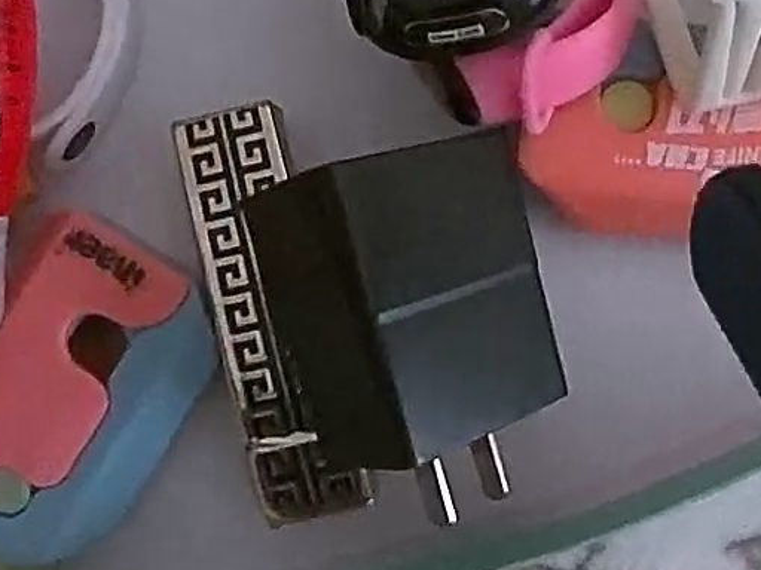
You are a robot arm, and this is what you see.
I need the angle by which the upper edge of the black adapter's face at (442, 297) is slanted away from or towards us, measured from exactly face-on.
3° away

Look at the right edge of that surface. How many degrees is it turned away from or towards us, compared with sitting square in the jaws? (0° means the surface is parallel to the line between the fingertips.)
25° away

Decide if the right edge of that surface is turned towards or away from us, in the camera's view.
away

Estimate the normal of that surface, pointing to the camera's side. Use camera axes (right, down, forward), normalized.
x=0.50, y=-0.06, z=-0.87

